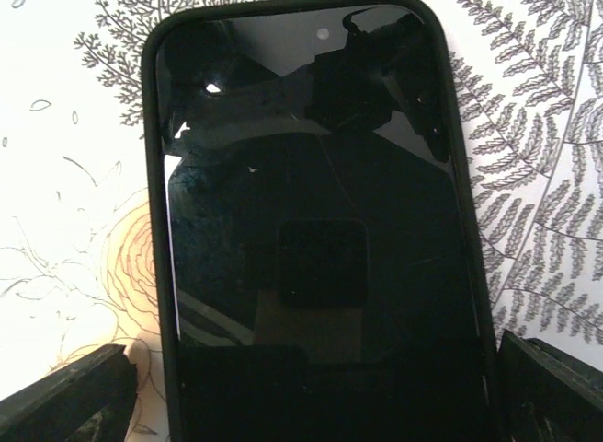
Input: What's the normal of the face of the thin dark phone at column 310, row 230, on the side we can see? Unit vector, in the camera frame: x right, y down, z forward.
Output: (0.02, -0.11, -0.99)
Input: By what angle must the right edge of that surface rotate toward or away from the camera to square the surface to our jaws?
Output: turn it toward the camera by 5°
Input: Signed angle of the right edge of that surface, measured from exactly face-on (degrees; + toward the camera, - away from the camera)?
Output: -3
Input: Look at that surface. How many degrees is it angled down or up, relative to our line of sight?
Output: up by 5°
